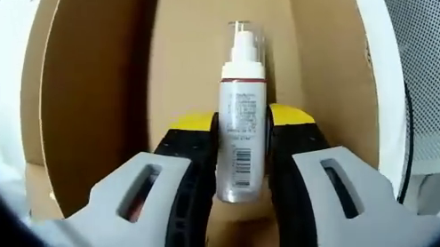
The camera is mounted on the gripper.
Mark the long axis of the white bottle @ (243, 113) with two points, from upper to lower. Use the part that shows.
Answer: (247, 21) and (238, 202)
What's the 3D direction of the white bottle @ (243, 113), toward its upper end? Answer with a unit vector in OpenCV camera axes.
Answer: x=0.09, y=-0.99, z=0.09
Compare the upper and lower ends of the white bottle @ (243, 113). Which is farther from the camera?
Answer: Upper.
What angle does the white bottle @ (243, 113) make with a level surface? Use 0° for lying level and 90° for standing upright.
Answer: 12°.
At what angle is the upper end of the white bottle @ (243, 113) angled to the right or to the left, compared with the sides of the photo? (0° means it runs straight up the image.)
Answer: 3° right.
